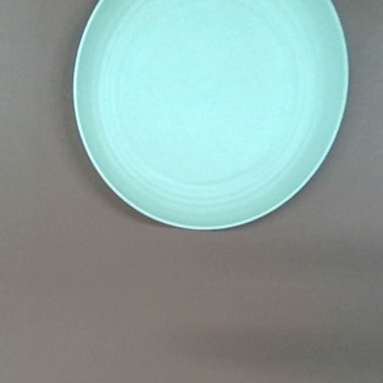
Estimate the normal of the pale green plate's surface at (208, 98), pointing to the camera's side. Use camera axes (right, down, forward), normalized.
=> x=0.09, y=0.10, z=-0.99
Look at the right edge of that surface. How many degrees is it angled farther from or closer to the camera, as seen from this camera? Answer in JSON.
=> {"direction": "farther", "degrees": 7}
